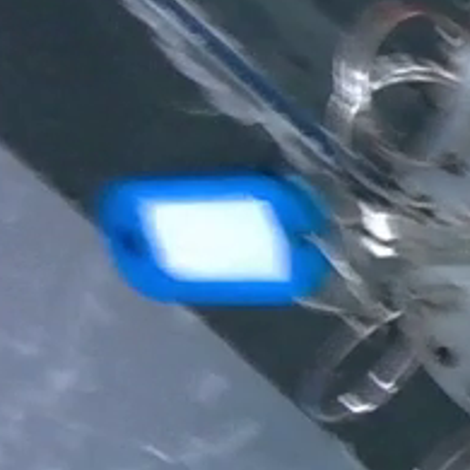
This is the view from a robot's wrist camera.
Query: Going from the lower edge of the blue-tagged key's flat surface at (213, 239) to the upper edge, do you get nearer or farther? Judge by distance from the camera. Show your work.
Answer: Normal (right, down, forward): (-0.68, 0.36, -0.64)
Result: Nearer.
